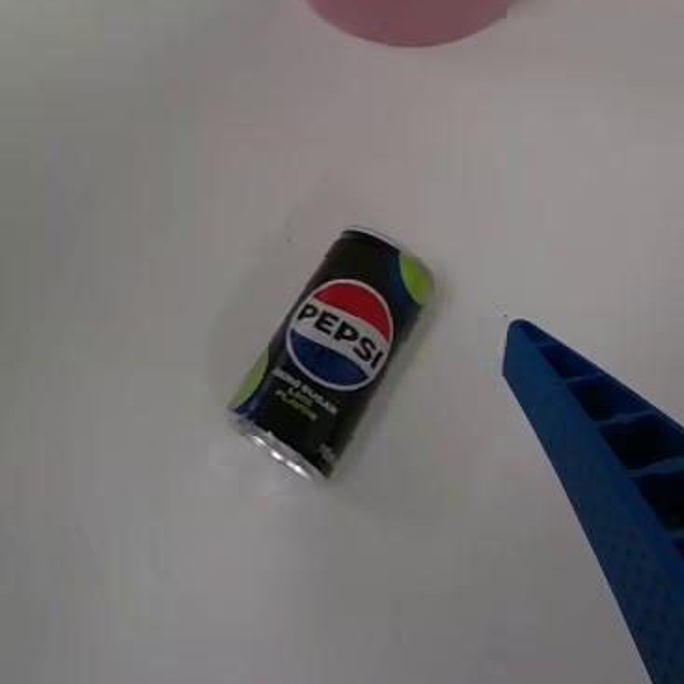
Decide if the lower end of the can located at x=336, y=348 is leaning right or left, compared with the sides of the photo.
Left
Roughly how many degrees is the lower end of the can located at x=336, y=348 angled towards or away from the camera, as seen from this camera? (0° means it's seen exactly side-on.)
Towards by 14 deg
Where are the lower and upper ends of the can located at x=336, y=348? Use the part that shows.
x=278, y=460 and x=391, y=241
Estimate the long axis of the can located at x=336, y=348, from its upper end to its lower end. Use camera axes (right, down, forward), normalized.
x=-0.46, y=0.85, z=-0.25
